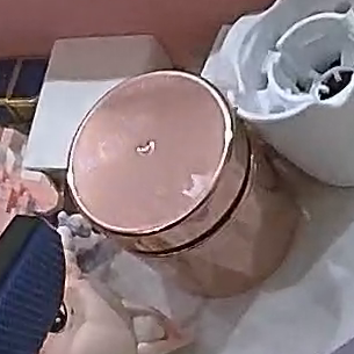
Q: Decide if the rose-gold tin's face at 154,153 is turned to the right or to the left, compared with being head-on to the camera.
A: left
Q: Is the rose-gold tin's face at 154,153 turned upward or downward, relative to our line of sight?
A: up
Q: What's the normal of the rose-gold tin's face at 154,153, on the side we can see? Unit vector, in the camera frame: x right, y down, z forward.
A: (-0.41, -0.38, -0.83)
